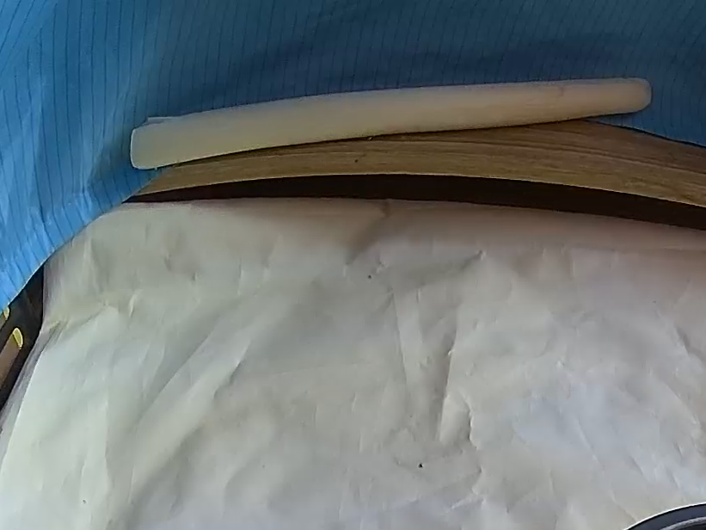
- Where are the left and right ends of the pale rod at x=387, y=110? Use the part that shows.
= x=130, y=162 and x=649, y=112
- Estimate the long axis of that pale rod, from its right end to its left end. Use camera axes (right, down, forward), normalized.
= [-0.99, 0.12, -0.06]
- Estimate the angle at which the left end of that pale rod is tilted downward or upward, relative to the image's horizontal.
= down by 6 degrees
